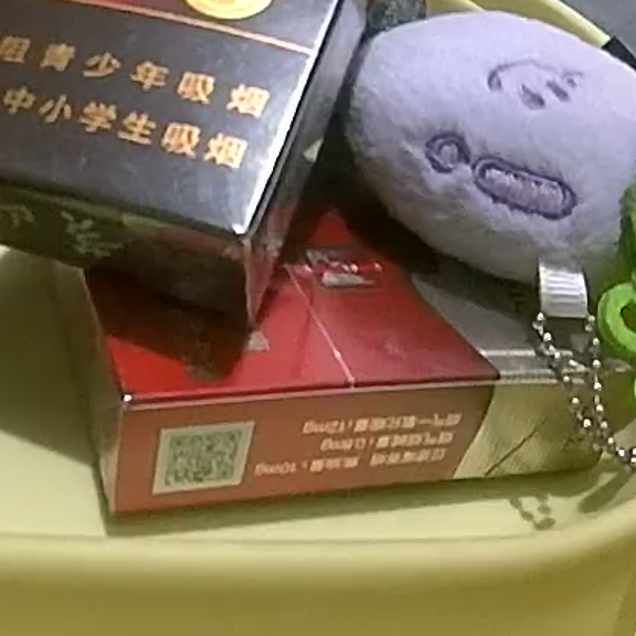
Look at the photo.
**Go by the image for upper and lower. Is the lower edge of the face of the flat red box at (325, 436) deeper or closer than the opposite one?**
Deeper

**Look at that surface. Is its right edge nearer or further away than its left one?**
Further away

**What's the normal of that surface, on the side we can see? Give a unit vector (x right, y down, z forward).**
x=0.39, y=0.52, z=-0.76

